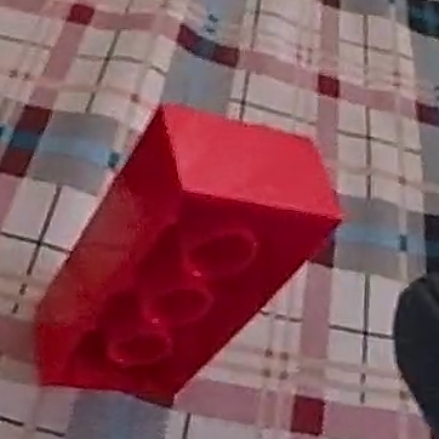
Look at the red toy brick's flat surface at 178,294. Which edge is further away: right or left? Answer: the right edge
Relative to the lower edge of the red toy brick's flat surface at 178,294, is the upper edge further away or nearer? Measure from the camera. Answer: nearer
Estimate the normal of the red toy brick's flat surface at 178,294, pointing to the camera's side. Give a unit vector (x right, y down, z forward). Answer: (0.18, 0.77, -0.62)
